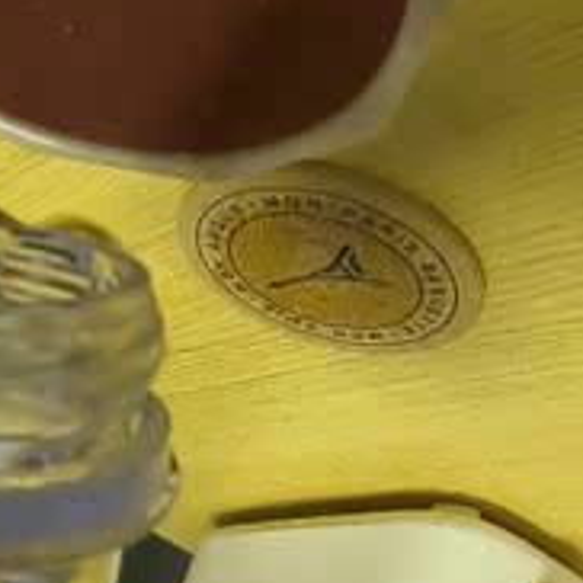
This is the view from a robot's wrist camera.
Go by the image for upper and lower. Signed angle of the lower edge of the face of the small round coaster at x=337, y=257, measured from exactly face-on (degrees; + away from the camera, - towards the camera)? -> 51
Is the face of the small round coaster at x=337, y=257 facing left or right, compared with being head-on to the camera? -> left
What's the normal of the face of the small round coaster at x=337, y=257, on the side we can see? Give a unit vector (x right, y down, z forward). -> x=-0.36, y=0.76, z=-0.55
